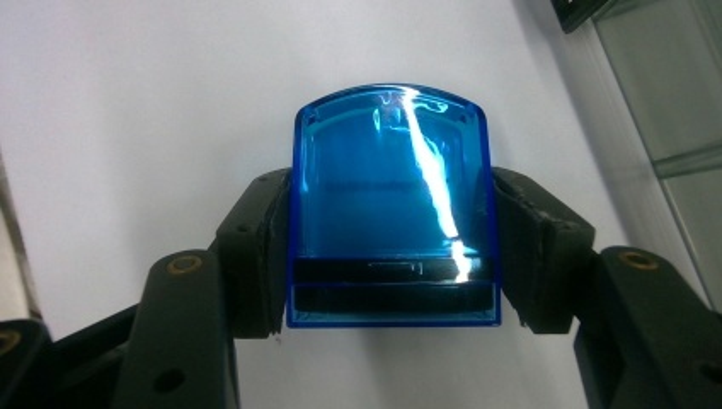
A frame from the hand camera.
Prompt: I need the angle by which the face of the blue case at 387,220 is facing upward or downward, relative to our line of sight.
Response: up by 2 deg

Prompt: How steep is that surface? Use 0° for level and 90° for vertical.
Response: 1 deg

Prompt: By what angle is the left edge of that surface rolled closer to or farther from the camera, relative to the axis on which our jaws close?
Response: farther by 3 deg

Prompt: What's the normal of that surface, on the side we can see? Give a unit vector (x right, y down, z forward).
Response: x=-0.04, y=-0.07, z=-1.00

